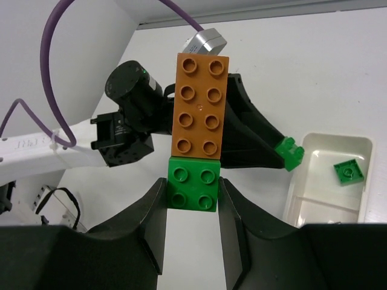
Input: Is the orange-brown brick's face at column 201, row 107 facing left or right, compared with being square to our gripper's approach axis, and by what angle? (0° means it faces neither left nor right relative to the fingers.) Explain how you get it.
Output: Normal (right, down, forward): x=0.01, y=0.13, z=-0.99
Fingers: x=0.00, y=-0.75, z=0.67
Result: right by 1 deg
